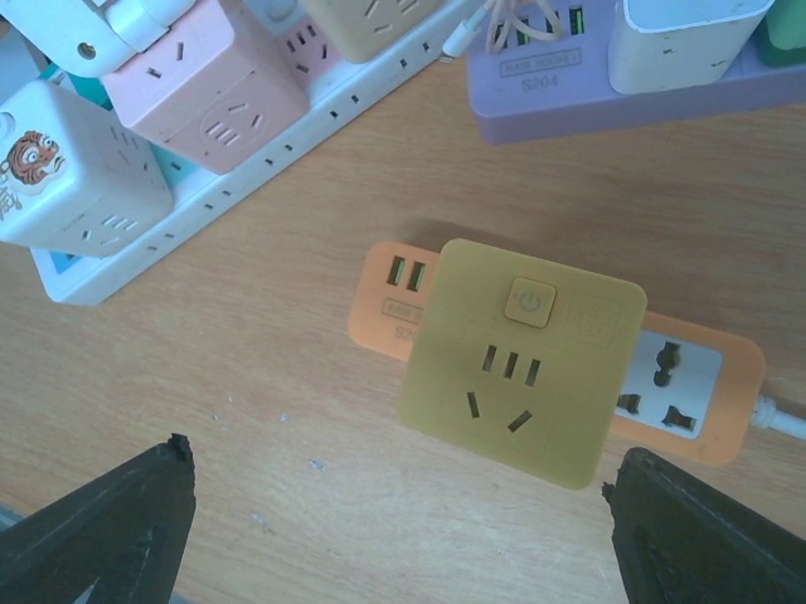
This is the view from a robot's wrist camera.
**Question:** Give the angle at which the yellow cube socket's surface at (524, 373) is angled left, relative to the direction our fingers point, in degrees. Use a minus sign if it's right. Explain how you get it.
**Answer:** Normal (right, down, forward): [-0.29, -0.06, -0.96]
Fingers: [0.00, -0.44, 0.90]
Result: 19

